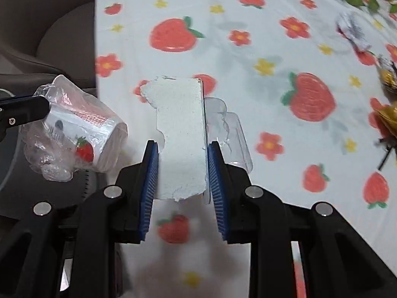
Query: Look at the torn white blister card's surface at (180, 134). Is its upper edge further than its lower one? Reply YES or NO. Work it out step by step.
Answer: Normal (right, down, forward): x=0.01, y=-0.16, z=-0.99
Result: YES
